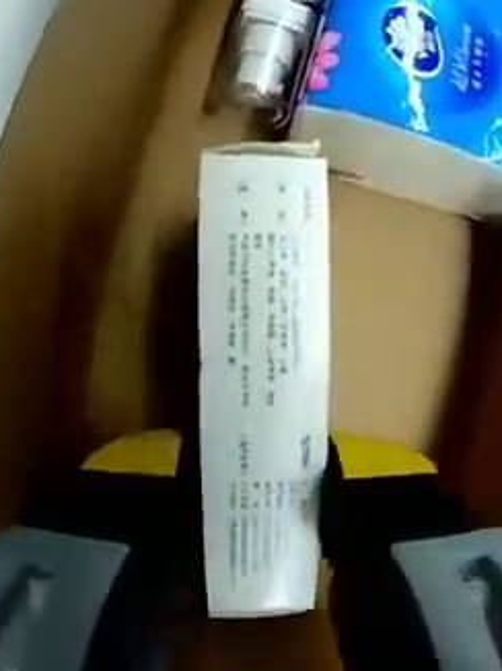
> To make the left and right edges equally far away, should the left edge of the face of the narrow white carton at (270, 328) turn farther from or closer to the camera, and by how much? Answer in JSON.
{"turn": "farther", "degrees": 4}
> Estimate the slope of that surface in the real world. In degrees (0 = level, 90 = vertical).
1°
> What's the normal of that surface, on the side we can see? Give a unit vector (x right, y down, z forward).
[0.03, 0.13, -0.99]
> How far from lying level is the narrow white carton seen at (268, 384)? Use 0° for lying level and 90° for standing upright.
1°
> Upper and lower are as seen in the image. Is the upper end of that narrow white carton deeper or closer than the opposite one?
closer
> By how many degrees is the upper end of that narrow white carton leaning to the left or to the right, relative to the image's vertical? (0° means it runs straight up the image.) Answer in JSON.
{"direction": "right", "degrees": 1}
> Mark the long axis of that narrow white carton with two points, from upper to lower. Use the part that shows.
(271, 144) and (258, 618)
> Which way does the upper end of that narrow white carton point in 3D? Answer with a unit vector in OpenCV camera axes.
[0.02, -0.99, -0.11]
